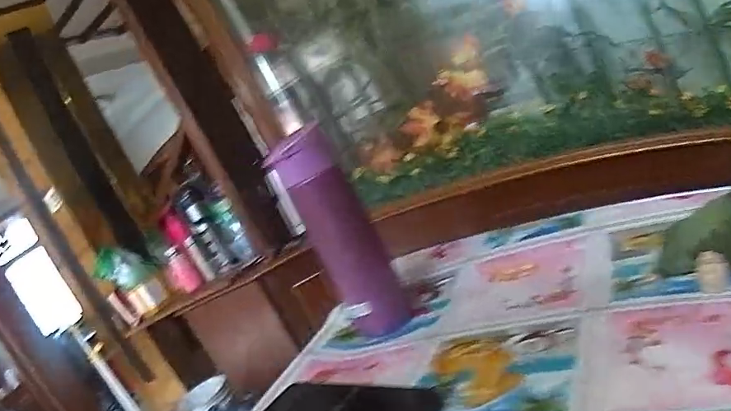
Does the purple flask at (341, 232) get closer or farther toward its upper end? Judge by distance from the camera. closer
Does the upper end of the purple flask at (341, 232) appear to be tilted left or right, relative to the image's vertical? left
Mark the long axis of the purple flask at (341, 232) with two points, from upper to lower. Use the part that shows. (288, 135) and (392, 331)
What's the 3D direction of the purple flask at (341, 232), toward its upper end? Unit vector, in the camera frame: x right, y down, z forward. x=-0.44, y=-0.89, z=-0.11
